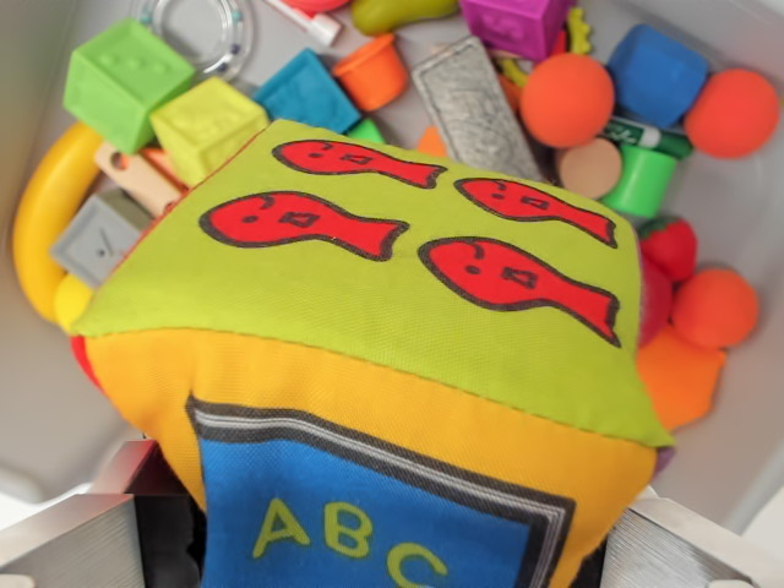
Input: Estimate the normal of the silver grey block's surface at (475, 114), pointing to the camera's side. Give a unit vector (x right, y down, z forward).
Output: x=-0.22, y=0.19, z=-0.96
